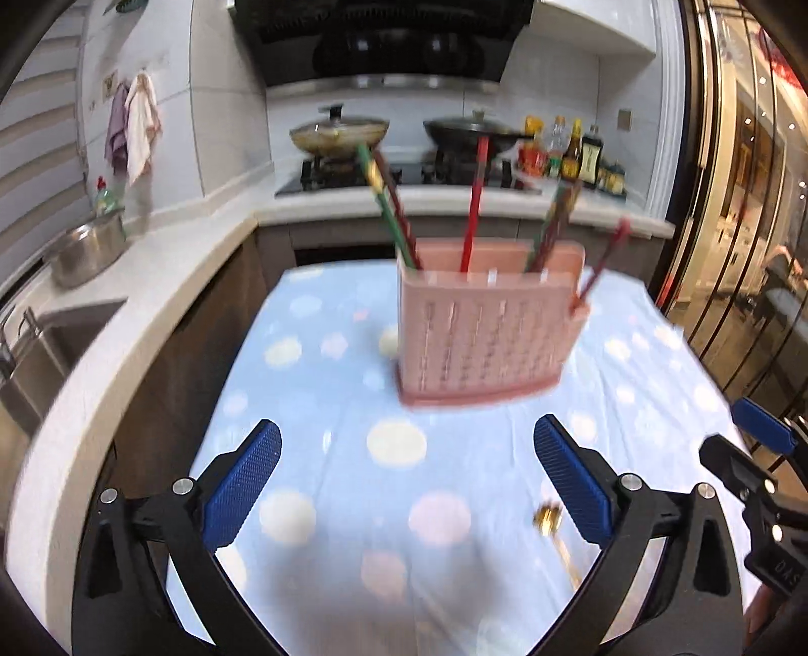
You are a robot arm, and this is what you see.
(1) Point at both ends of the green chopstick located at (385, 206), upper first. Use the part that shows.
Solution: (358, 144) and (412, 269)
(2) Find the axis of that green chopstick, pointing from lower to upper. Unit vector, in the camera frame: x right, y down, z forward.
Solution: x=-0.37, y=-0.83, z=-0.42
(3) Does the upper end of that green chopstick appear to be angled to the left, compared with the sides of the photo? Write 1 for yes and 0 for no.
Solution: 1
